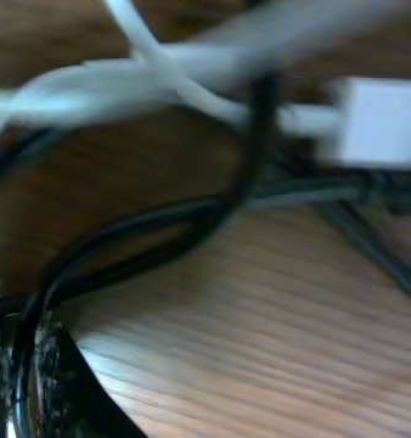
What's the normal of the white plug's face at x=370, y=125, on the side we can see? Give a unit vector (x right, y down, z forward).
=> [0.30, 0.25, -0.92]
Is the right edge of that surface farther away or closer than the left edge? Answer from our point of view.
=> farther away
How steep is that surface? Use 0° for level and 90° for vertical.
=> 5 degrees
